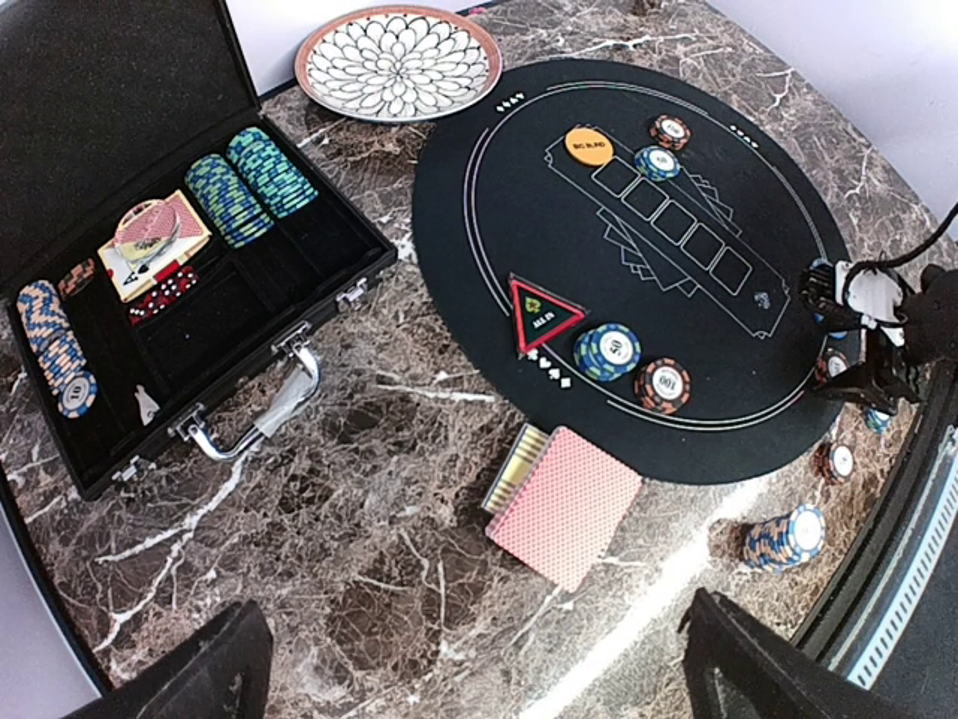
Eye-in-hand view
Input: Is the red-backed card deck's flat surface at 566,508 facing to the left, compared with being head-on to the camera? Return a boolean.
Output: false
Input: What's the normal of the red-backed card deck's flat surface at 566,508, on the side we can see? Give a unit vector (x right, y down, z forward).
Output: x=0.12, y=-0.34, z=-0.93
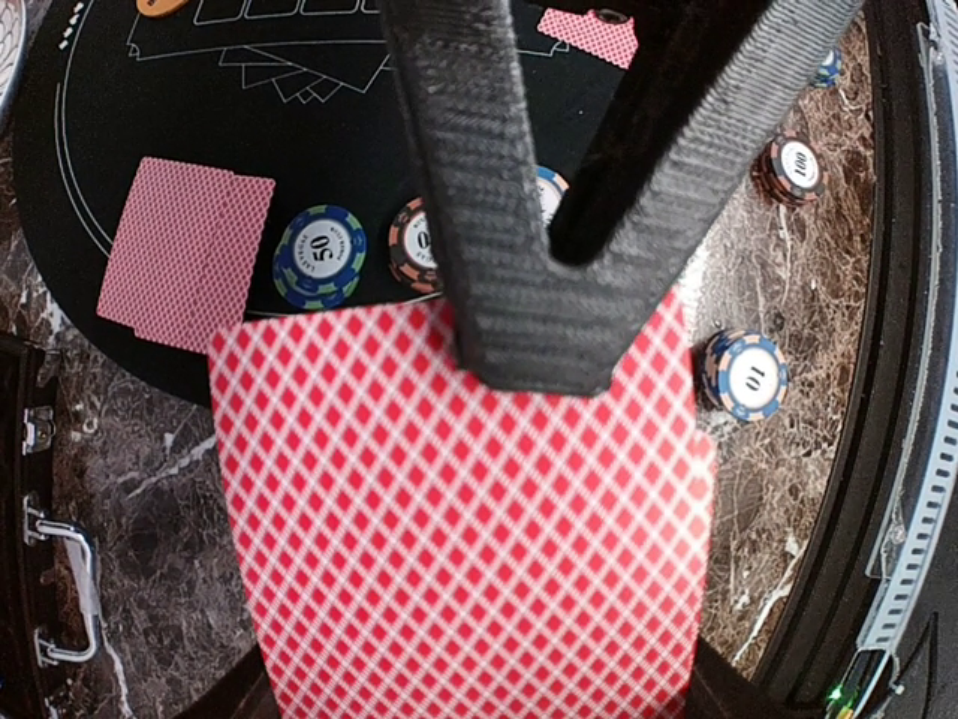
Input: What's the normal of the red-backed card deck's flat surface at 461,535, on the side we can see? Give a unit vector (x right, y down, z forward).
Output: x=-0.03, y=0.04, z=-1.00
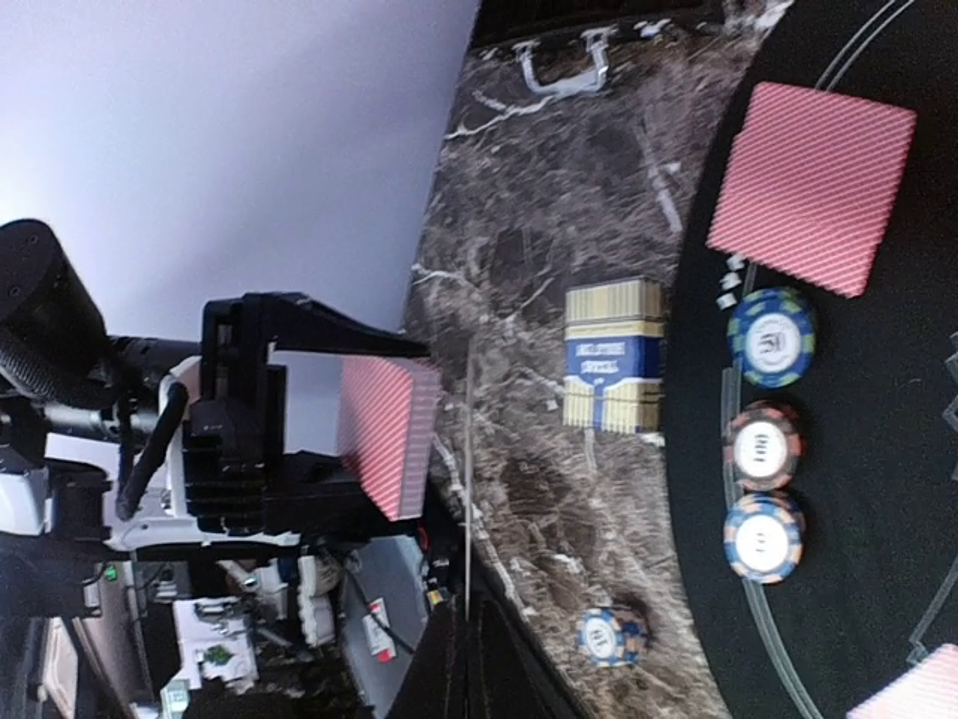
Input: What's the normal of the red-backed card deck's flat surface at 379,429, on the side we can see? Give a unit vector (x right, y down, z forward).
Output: x=-0.84, y=-0.05, z=-0.54
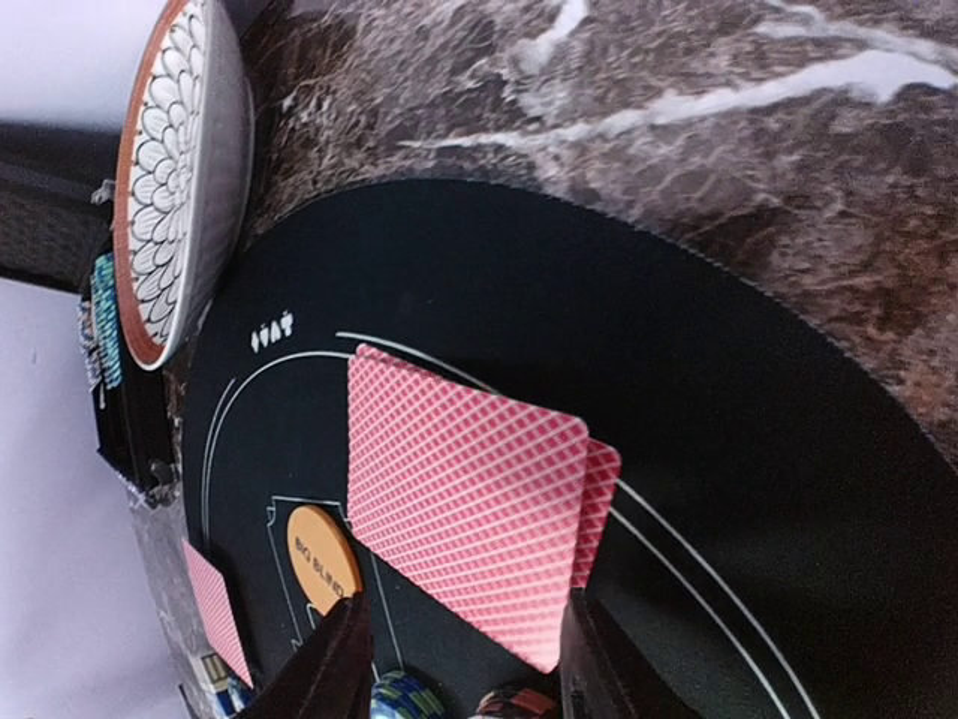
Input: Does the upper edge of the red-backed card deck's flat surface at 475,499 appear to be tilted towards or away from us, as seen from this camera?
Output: towards
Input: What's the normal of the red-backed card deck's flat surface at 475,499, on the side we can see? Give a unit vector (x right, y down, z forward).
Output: x=-0.67, y=0.09, z=-0.74
